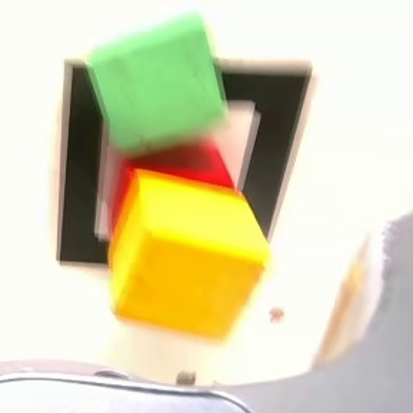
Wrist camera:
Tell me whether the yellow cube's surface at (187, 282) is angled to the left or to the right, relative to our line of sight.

Right

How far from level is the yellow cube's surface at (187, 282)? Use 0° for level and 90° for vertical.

1°

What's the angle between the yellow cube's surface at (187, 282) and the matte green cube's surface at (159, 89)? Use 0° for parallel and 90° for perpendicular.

3°

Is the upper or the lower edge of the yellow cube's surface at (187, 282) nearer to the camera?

Upper

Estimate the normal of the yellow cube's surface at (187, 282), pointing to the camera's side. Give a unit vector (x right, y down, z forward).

x=0.16, y=0.51, z=-0.85

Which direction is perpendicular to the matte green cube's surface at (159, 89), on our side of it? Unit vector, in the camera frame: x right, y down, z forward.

x=0.18, y=0.47, z=-0.86

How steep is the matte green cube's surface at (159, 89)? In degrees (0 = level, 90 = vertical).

3°

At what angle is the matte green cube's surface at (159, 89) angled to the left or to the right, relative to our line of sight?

Right by 8°

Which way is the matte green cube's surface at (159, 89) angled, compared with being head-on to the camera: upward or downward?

Down

